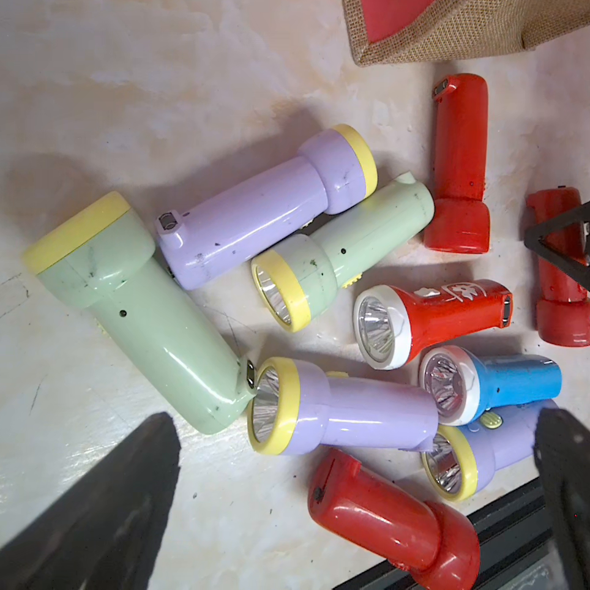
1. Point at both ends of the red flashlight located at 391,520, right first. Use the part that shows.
479,566 and 312,479
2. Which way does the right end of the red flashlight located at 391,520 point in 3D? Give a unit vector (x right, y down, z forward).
(0.80, 0.52, 0.31)
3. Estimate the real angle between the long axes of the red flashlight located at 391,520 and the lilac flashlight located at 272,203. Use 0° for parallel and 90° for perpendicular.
64 deg
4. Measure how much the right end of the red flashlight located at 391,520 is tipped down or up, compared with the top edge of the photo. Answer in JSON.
{"direction": "down", "degrees": 28}
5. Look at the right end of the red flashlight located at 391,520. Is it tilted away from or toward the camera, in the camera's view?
away
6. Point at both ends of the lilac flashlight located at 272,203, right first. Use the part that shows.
368,146 and 168,265
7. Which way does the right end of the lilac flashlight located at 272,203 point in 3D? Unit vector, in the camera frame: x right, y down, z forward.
(0.83, -0.54, 0.16)
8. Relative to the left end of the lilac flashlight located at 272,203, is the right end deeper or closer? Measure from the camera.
deeper
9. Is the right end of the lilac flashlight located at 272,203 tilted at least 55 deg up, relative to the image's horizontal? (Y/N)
N
